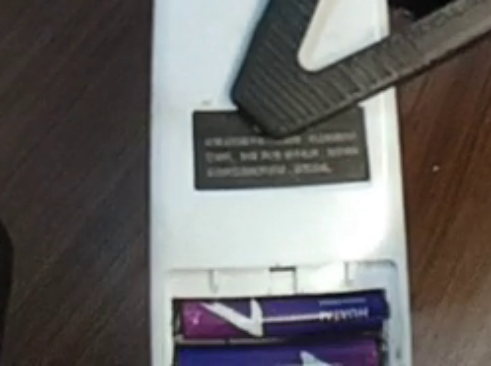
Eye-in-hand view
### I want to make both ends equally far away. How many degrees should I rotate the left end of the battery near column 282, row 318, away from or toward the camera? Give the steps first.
Ends: left column 176, row 322; right column 387, row 308
Axis, right to left (right, down, forward): (-1.00, 0.04, -0.07)
Result: Turn it away from the camera by 7 degrees.

